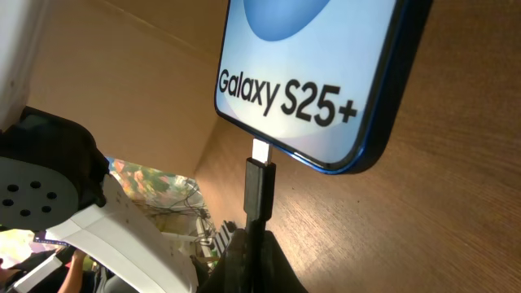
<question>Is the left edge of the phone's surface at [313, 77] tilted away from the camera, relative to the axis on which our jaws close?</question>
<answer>yes</answer>
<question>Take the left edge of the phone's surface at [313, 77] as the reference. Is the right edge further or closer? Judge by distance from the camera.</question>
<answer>closer</answer>
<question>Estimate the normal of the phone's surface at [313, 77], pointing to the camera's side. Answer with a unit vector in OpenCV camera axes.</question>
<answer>x=-0.80, y=-0.08, z=-0.60</answer>
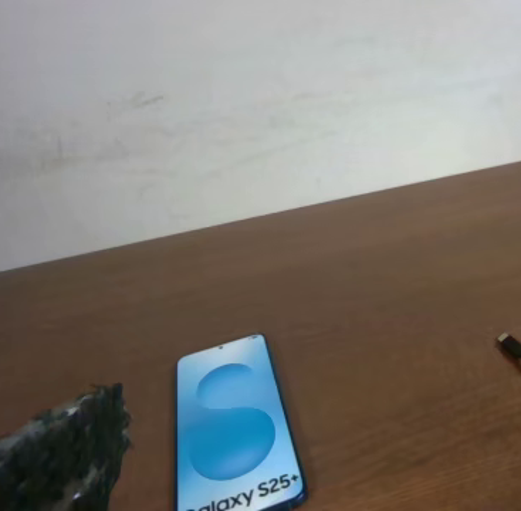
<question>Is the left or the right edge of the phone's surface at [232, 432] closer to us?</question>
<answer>right</answer>
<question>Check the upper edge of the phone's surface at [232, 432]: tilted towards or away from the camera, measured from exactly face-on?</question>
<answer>away</answer>
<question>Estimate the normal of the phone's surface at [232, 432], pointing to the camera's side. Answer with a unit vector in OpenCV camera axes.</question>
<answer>x=-0.23, y=-0.85, z=-0.47</answer>
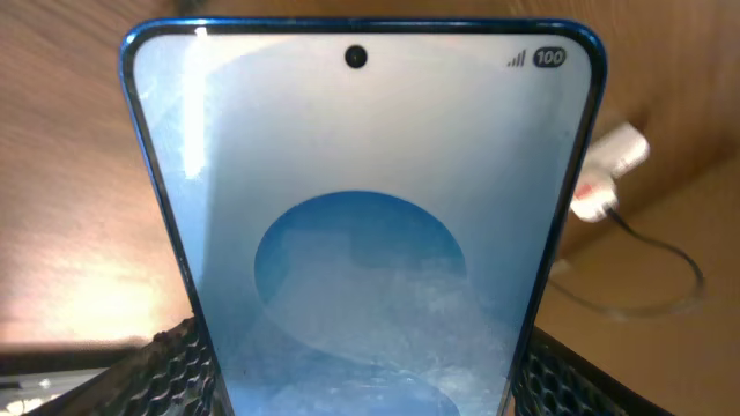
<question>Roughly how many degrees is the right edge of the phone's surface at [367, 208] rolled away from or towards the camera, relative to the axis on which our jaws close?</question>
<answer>3 degrees towards</answer>
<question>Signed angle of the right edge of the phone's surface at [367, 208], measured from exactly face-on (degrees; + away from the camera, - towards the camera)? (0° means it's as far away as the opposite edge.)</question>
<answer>-4</answer>
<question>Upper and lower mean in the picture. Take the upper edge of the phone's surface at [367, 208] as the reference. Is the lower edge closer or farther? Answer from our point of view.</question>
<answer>farther</answer>
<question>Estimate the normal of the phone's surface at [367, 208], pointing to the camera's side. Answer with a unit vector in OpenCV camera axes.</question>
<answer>x=-0.06, y=0.46, z=-0.89</answer>
